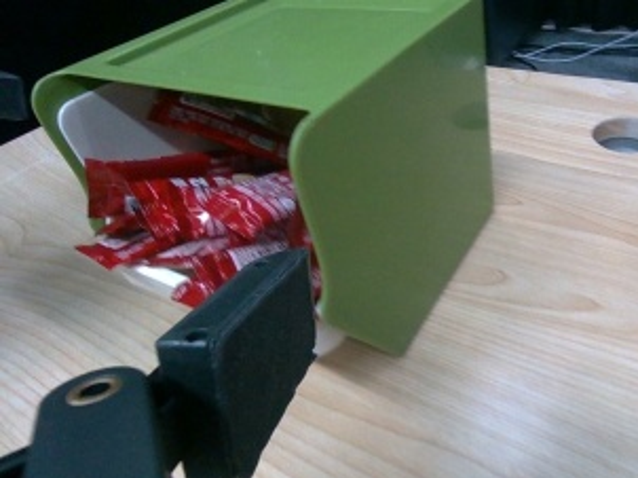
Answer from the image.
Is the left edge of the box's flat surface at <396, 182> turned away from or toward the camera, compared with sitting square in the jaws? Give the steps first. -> Normal (right, down, forward): x=0.76, y=0.21, z=-0.61
Line between the fingertips: x=0.96, y=0.00, z=-0.26
Result: toward
